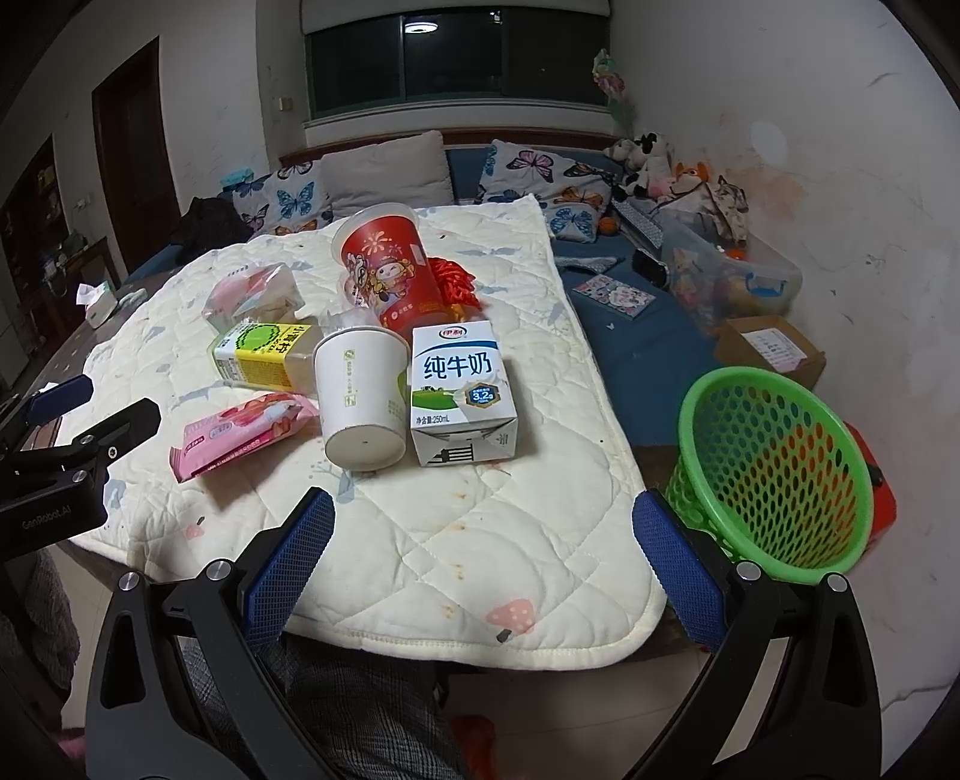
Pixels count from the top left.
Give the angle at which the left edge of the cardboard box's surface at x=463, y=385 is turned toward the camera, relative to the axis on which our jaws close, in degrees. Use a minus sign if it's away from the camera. -2
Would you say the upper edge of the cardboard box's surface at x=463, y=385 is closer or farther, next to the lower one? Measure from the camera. farther
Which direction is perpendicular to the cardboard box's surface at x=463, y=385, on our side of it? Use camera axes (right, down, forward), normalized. [-0.03, -0.73, -0.68]
